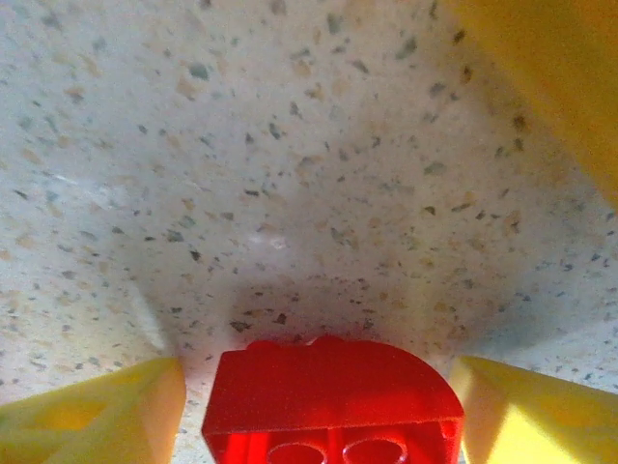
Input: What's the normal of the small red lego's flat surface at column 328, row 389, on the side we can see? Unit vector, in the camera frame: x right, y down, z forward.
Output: [-0.08, -0.89, -0.45]
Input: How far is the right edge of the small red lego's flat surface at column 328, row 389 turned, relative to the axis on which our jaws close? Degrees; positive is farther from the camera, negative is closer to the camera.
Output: -4
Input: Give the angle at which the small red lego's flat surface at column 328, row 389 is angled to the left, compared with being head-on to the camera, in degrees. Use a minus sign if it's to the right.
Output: 4
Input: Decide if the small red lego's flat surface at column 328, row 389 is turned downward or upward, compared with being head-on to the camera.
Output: up
